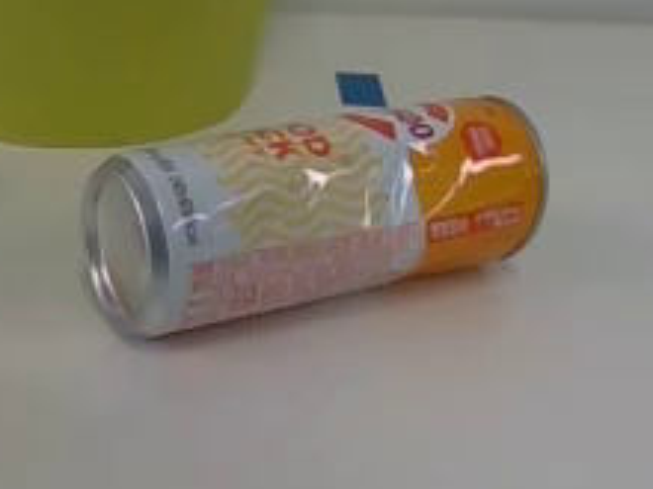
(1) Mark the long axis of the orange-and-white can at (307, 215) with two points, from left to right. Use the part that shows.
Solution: (89, 268) and (545, 157)
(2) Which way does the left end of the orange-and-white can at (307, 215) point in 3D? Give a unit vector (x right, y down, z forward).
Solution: (-0.83, 0.20, -0.52)
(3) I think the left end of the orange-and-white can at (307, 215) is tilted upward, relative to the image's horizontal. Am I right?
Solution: no
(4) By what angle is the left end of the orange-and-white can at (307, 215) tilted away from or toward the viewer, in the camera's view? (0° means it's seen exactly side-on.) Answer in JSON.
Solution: {"direction": "toward", "degrees": 32}
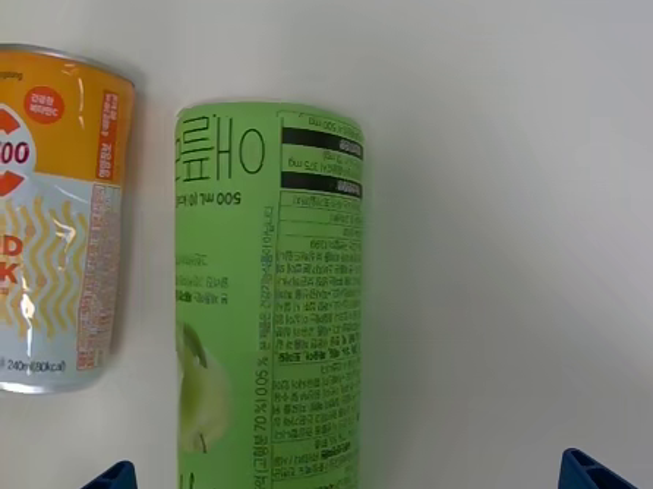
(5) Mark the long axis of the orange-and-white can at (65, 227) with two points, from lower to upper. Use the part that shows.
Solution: (58, 391) and (73, 55)
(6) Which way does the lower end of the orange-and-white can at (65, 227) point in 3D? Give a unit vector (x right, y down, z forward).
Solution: (-0.11, 0.99, 0.04)
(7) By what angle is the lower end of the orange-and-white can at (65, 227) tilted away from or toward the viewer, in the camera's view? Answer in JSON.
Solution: {"direction": "away", "degrees": 4}
